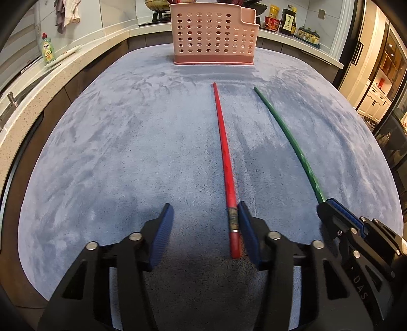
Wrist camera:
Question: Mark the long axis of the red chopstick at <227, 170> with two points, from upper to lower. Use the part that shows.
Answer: <214, 82> and <236, 258>

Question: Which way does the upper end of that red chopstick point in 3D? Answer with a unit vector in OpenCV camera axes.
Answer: (-0.03, -0.84, 0.54)

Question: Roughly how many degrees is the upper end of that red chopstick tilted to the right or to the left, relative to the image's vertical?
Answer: to the left by 7 degrees

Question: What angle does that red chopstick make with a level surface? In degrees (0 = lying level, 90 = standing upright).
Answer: 0 degrees

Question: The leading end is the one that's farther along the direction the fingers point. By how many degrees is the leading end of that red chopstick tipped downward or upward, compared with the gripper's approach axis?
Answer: upward by 42 degrees

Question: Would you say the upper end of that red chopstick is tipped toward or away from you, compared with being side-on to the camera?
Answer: away from me

